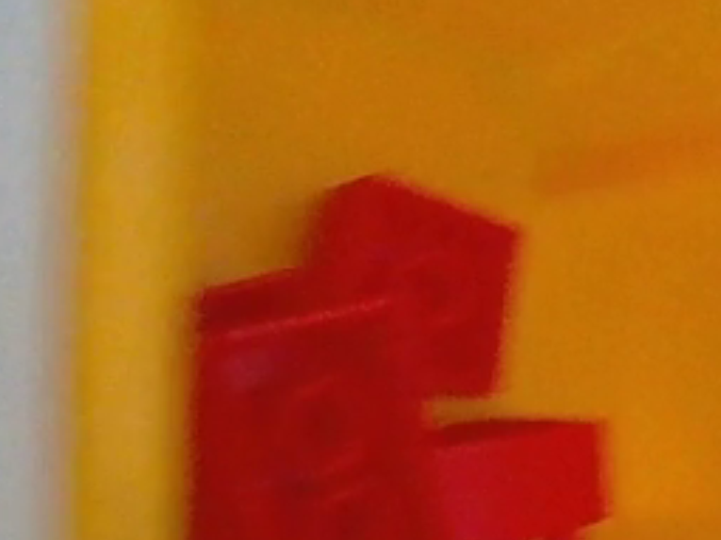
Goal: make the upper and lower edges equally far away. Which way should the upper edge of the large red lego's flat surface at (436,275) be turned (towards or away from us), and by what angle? turn it 4° towards us
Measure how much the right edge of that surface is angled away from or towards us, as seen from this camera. 33° away from us
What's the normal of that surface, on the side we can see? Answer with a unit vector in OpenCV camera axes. (0.49, -0.07, -0.87)
